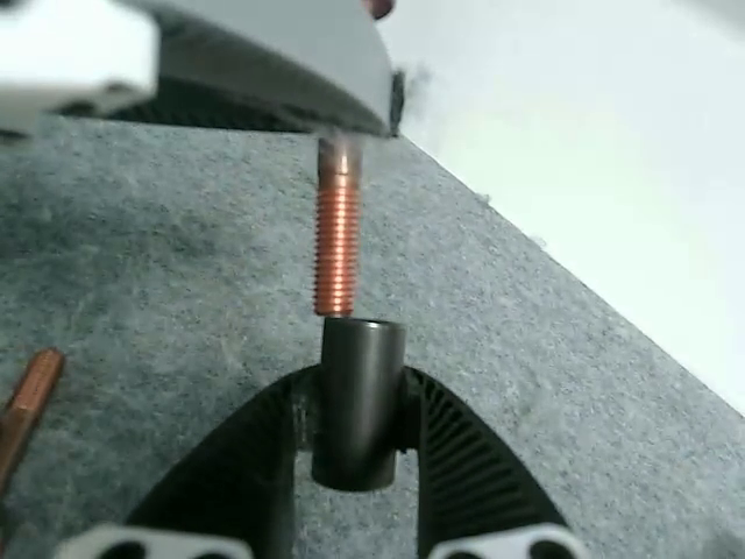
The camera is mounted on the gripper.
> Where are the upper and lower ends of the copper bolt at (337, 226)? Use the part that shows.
(341, 134) and (333, 315)
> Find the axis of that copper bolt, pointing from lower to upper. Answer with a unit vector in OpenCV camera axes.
x=0.05, y=-1.00, z=-0.08
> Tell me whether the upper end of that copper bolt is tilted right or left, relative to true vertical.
left
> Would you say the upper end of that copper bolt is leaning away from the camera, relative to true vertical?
yes
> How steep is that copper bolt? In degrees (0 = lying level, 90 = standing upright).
51°
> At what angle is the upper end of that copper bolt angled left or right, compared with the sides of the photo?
right by 3°
